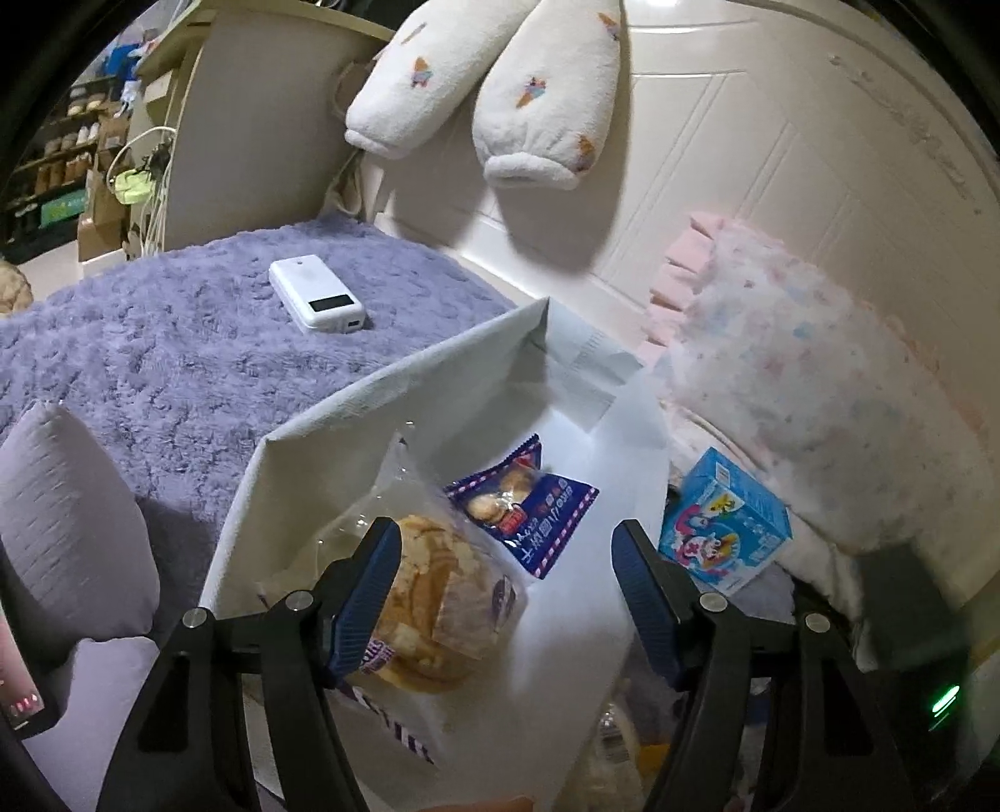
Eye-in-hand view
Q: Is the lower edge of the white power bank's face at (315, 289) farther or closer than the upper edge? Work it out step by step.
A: Normal (right, down, forward): [0.34, -0.67, -0.66]
Result: closer
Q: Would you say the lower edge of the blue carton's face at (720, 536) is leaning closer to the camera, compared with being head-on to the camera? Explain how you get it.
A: Normal (right, down, forward): [-0.48, 0.30, -0.82]
Result: no
